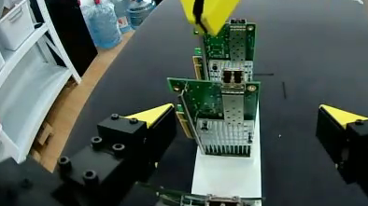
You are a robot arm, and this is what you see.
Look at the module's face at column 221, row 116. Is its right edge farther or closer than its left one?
Closer
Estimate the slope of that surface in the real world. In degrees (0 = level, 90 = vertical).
89 deg
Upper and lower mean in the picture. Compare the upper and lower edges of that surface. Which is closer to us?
The upper edge
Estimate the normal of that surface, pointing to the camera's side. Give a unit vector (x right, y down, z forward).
(-0.24, 0.79, -0.56)
